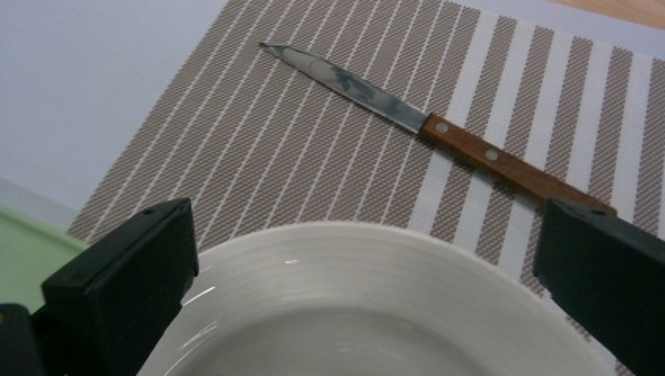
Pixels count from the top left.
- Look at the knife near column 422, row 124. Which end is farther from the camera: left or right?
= Left.
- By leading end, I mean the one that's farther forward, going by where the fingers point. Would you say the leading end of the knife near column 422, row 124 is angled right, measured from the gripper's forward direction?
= No.
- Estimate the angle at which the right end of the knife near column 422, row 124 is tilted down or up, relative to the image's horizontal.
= Down by 28 deg.
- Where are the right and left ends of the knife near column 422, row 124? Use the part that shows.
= column 607, row 223 and column 261, row 38
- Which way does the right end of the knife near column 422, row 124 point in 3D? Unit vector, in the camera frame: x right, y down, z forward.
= [0.79, 0.53, -0.31]
